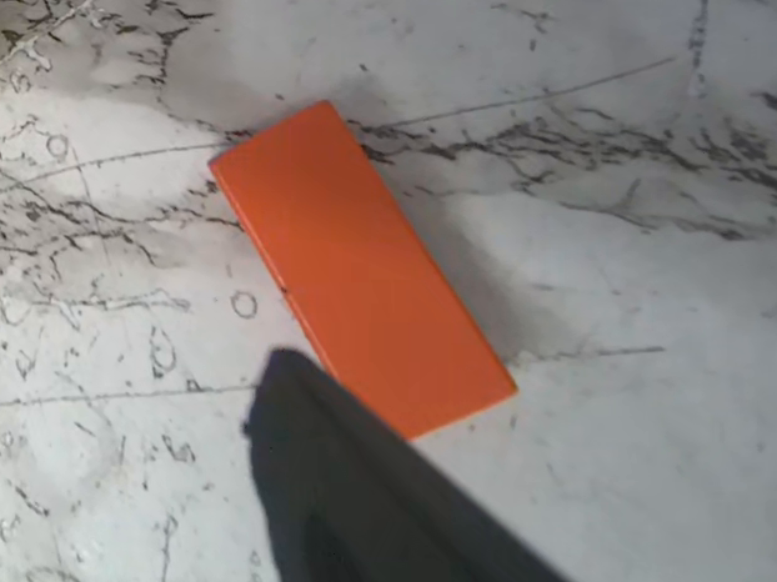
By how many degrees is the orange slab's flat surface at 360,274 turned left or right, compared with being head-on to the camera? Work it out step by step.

Normal (right, down, forward): (0.10, 0.08, -0.99)
Result: right by 5 degrees

